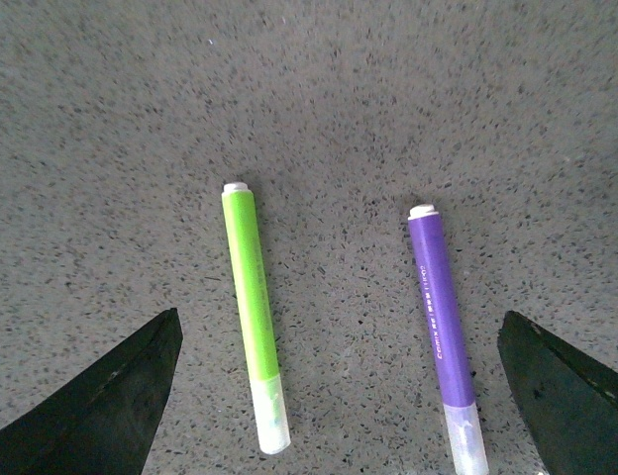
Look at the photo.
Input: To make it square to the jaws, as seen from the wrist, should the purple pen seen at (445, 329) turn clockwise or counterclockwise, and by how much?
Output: Turn it clockwise by 15 degrees
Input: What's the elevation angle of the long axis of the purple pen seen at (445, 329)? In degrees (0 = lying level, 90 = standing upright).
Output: 3 degrees
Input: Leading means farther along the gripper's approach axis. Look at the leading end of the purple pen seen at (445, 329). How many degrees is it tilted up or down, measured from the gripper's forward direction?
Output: Up by 59 degrees
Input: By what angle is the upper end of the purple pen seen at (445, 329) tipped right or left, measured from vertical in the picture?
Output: Left by 12 degrees
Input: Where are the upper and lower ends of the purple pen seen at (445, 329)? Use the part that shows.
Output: (419, 205) and (475, 474)
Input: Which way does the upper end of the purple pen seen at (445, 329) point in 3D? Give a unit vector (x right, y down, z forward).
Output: x=-0.20, y=-0.98, z=0.03
